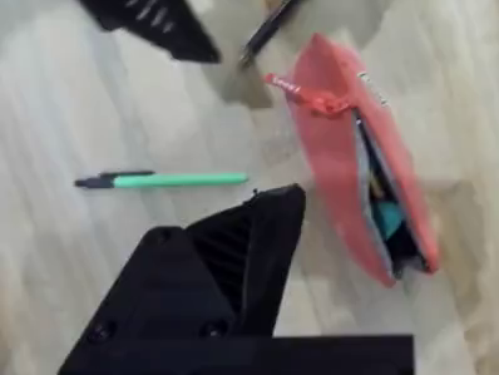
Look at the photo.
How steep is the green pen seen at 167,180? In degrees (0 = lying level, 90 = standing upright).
0°
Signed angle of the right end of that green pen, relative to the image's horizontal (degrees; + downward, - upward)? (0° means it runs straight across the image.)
0
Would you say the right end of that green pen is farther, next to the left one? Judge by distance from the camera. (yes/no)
No
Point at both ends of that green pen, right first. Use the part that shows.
247,179 and 74,180
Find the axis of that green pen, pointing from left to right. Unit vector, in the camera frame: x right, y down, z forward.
x=0.99, y=0.00, z=-0.15
